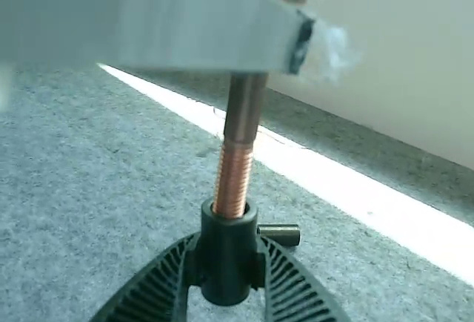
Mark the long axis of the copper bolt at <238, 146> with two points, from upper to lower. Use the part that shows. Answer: <251, 71> and <226, 218>
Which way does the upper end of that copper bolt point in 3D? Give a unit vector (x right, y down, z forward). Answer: (0.16, -0.94, -0.31)
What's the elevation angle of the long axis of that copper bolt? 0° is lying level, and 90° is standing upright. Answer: 74°.
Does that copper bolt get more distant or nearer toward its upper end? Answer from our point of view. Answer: Nearer.
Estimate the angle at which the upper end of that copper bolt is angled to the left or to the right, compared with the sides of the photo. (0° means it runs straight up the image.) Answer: 10° right.
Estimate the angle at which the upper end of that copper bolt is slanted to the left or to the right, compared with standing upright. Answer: 4° right.
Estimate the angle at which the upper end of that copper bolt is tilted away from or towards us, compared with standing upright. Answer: 15° away.
